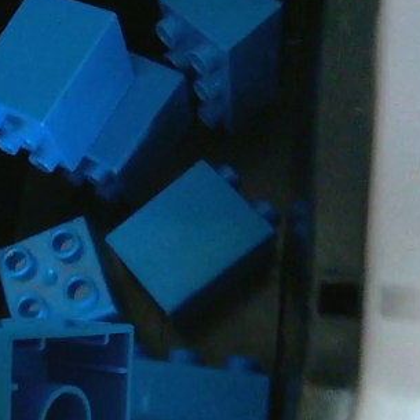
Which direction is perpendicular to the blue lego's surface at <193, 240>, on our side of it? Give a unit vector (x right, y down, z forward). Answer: (-0.05, -0.37, -0.93)
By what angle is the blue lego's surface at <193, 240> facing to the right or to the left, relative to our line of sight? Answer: left by 5 degrees
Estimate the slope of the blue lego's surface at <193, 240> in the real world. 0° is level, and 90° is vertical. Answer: 1 degree
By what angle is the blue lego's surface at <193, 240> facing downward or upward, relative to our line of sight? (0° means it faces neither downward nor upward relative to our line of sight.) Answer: up by 19 degrees
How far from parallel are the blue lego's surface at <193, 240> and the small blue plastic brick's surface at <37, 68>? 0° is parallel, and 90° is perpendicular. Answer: 1 degree
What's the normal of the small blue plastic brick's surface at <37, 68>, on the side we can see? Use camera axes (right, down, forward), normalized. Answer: (-0.03, -0.36, -0.93)
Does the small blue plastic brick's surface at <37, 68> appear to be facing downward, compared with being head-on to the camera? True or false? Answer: false
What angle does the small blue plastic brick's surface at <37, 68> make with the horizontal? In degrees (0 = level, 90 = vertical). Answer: 2 degrees
